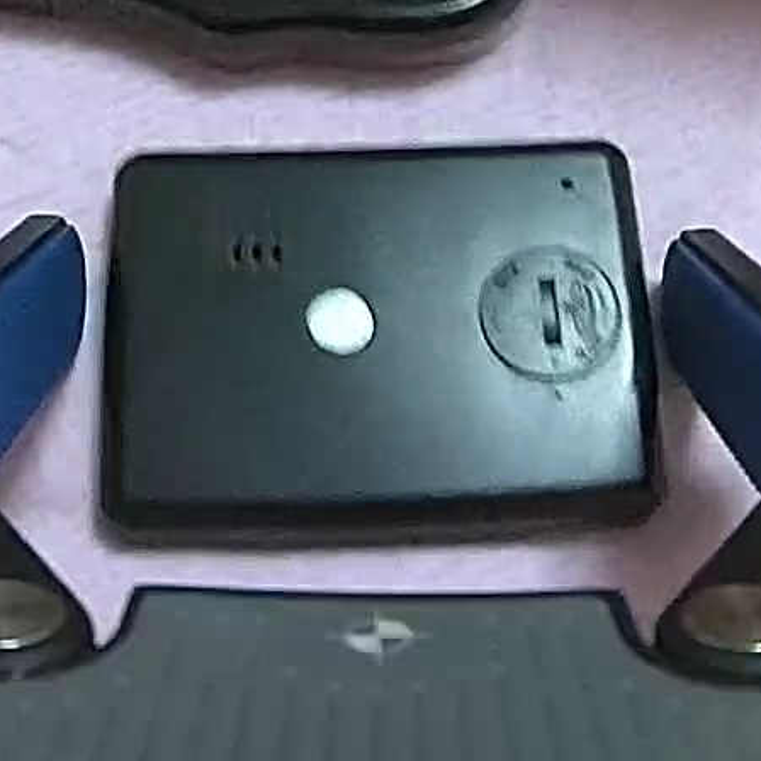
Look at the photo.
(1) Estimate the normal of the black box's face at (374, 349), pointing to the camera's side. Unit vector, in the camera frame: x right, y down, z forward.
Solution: x=0.00, y=-0.21, z=-0.98
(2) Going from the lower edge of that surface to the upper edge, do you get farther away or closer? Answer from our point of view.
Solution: farther away
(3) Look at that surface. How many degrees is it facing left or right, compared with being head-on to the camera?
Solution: 0 degrees
